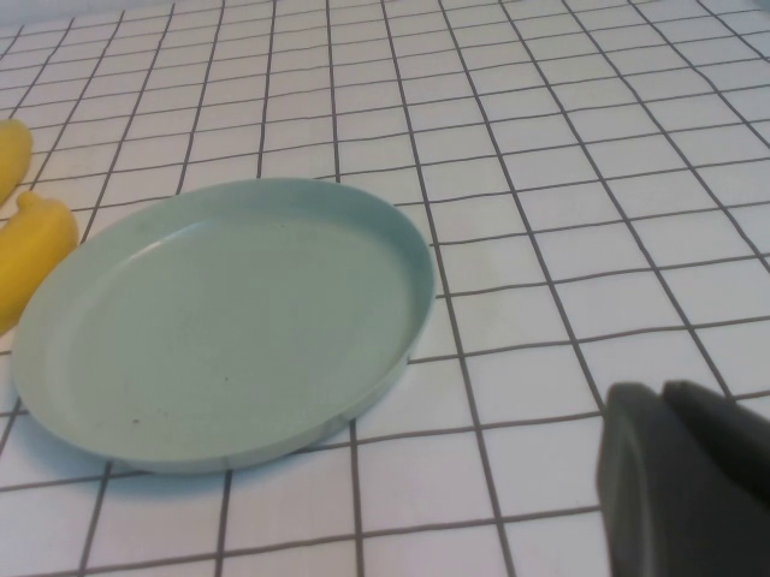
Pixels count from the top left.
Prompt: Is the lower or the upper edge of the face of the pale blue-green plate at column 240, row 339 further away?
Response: the upper edge

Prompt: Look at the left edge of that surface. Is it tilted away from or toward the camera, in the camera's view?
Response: away from the camera

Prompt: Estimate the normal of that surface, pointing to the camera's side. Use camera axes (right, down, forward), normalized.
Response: x=-0.11, y=-0.76, z=-0.64

